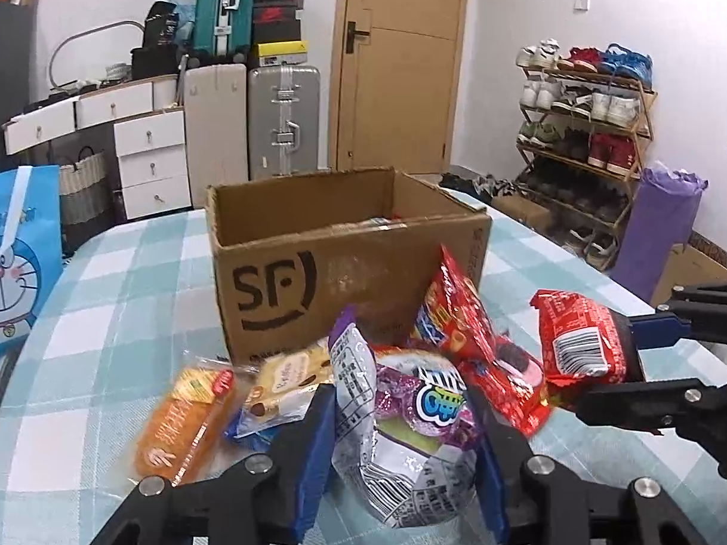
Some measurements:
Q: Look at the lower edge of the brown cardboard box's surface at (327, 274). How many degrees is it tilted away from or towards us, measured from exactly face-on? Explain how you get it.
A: Normal (right, down, forward): (0.38, 0.42, -0.82)
Result: 27 degrees away.
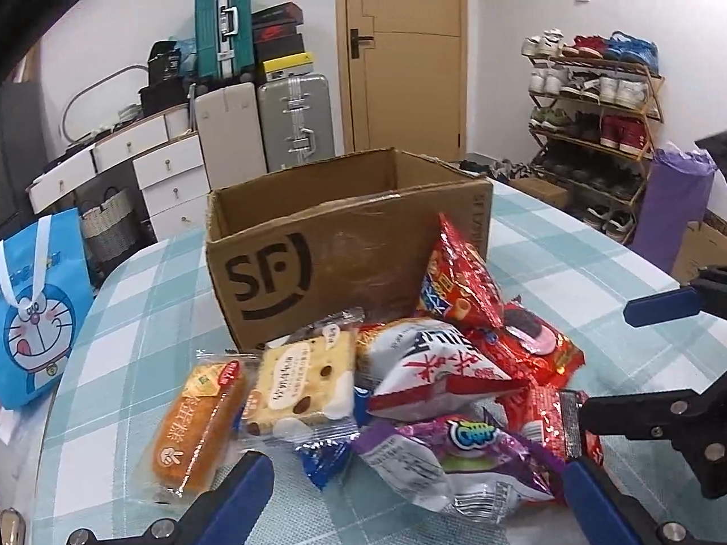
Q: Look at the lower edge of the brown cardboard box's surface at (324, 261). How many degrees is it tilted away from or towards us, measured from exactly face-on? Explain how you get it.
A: Normal (right, down, forward): (0.35, 0.42, -0.84)
Result: 24 degrees away.
